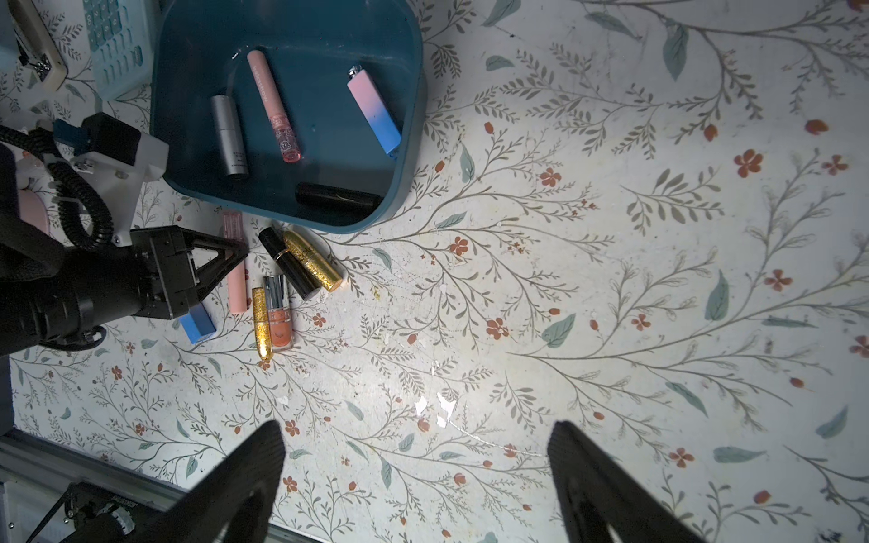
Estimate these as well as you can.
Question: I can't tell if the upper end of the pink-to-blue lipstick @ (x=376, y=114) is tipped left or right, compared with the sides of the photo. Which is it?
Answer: Left

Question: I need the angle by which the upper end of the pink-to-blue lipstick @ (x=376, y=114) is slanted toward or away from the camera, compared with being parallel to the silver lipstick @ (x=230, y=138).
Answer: 1 degree toward the camera

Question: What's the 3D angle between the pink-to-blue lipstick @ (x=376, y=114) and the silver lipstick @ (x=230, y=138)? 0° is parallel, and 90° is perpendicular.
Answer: 18 degrees

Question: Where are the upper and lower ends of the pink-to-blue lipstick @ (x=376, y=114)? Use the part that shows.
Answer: (x=351, y=68) and (x=399, y=155)

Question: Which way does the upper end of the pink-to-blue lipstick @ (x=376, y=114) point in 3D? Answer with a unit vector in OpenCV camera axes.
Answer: x=-0.50, y=-0.86, z=-0.08

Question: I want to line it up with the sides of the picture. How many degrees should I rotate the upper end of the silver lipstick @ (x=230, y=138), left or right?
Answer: Turn it 12 degrees right

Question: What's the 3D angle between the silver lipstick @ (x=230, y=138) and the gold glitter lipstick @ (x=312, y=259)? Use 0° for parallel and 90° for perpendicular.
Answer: 36 degrees

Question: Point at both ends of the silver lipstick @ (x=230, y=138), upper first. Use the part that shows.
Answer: (x=220, y=94) and (x=239, y=178)

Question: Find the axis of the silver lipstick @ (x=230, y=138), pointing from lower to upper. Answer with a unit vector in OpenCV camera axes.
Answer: x=-0.21, y=-0.98, z=-0.06

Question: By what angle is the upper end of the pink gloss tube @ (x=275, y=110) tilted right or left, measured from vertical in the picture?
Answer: 20 degrees left

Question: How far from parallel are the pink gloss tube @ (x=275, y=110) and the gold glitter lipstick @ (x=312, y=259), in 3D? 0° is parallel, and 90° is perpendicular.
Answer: 27 degrees

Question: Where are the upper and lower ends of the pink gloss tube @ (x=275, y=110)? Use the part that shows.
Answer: (x=253, y=50) and (x=295, y=162)

